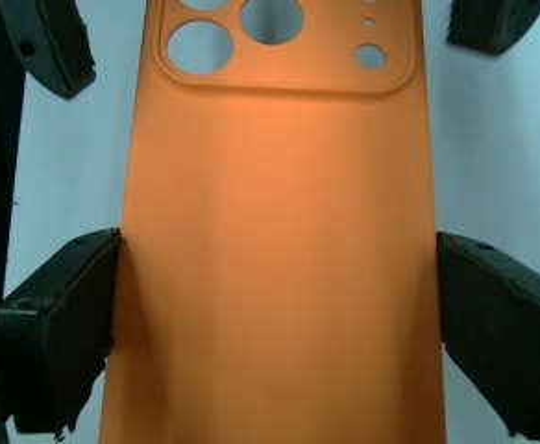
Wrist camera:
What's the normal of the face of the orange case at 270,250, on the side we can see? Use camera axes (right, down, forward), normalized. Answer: x=0.07, y=-0.19, z=-0.98
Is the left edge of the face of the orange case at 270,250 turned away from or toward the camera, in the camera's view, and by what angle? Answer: 4 degrees toward the camera
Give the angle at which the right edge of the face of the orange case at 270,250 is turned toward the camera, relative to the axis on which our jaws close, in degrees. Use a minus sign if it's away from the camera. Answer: 1
